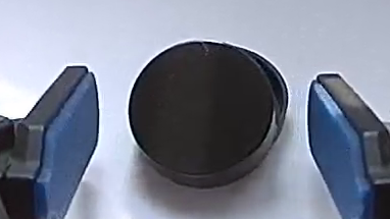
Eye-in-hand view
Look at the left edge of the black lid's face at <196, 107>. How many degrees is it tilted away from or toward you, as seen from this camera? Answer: 7° away
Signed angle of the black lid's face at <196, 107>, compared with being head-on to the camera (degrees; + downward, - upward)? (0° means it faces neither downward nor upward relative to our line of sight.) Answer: 5
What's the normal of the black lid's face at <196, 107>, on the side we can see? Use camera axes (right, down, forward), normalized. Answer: [-0.12, 0.08, -0.99]
